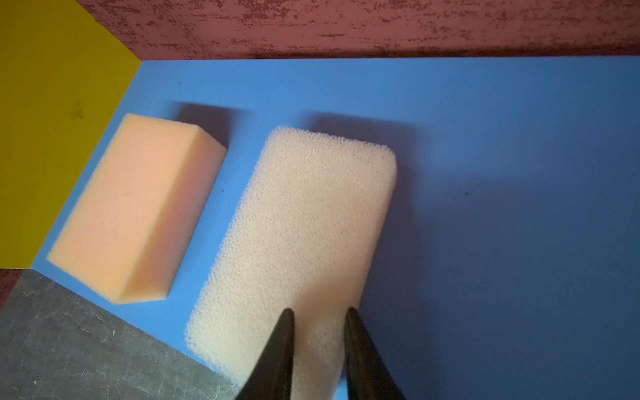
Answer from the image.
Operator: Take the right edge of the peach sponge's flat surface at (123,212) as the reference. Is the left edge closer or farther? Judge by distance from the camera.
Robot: farther
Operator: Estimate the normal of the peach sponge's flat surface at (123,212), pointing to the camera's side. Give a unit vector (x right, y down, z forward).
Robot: (-0.23, -0.29, -0.93)
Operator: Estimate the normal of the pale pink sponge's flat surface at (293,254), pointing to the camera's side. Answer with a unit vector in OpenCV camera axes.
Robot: (-0.26, -0.30, -0.92)
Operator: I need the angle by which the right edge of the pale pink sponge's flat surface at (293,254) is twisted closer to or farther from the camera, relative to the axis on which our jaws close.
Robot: closer to the camera by 17 deg
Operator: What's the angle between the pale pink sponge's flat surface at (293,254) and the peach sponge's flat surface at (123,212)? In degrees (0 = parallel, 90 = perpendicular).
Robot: 1 deg
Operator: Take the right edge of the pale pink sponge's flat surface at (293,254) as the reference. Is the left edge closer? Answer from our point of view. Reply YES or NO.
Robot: NO
